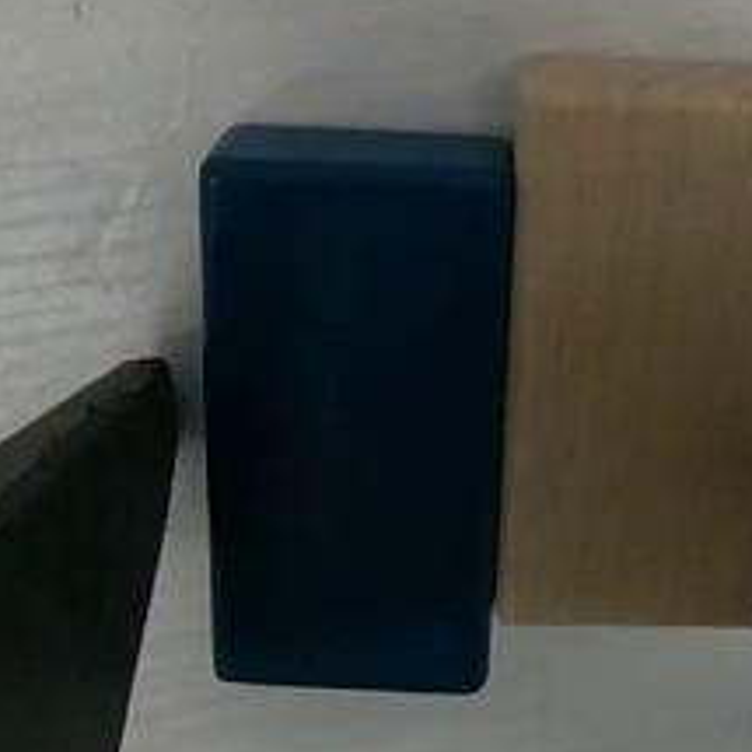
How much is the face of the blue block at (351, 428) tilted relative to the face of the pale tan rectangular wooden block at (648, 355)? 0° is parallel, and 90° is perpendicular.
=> 1 degree.
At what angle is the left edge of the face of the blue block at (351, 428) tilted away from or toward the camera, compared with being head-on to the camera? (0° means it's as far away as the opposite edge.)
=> Away by 7 degrees.
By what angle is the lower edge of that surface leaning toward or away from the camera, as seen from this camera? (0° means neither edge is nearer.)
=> Away by 27 degrees.
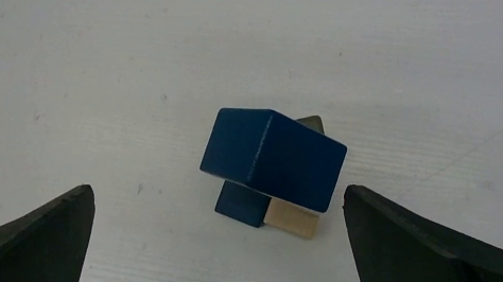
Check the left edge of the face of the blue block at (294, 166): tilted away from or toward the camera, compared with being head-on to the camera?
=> Toward.
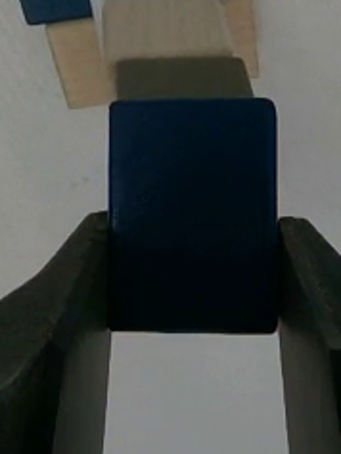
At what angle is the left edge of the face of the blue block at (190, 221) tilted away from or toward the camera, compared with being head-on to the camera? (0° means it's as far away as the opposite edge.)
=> Away by 3 degrees.
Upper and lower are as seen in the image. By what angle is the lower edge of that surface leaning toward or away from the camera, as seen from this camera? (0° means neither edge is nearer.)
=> Away by 1 degree.
